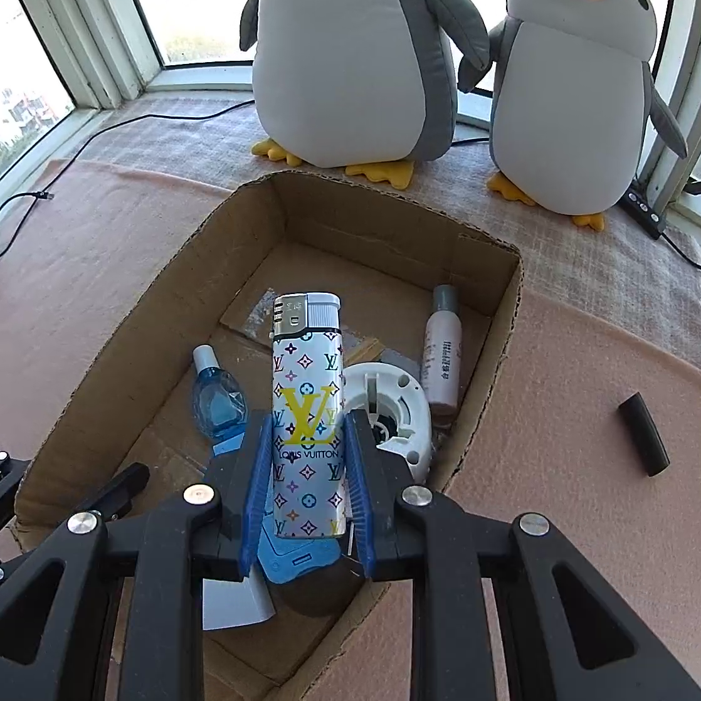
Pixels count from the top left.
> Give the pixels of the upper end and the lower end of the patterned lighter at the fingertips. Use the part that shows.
(302, 292) and (315, 538)
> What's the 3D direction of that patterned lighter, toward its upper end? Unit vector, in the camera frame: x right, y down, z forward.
x=-0.08, y=-0.96, z=0.27
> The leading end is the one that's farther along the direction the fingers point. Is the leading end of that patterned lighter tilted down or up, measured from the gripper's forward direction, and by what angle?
up by 55 deg
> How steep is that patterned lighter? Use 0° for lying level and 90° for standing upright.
10 deg
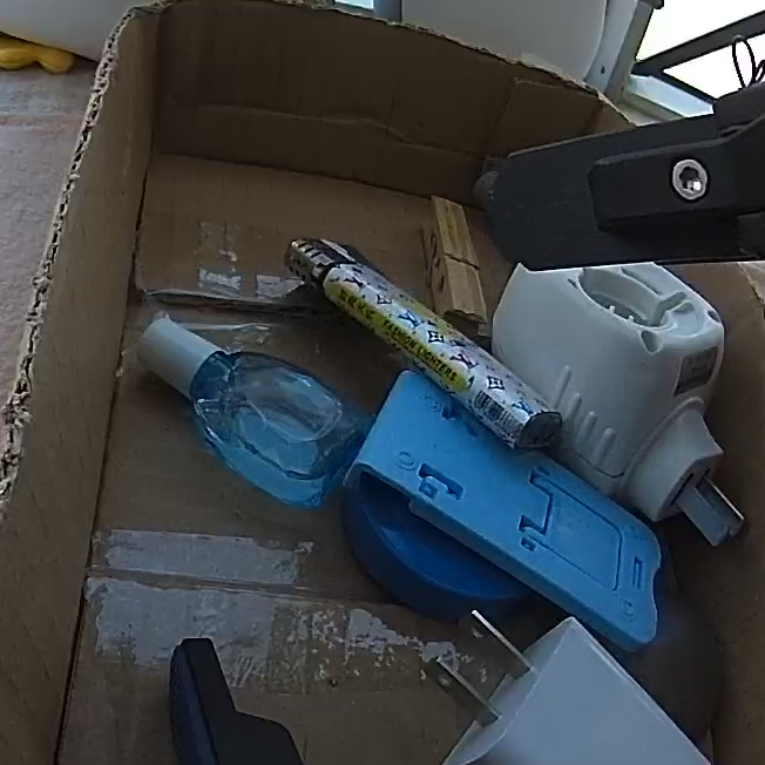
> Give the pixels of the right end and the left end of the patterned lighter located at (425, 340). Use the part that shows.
(551, 447) and (292, 241)
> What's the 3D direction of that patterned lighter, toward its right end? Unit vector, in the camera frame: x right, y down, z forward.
x=0.68, y=0.57, z=-0.46
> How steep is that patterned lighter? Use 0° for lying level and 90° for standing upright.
9 deg
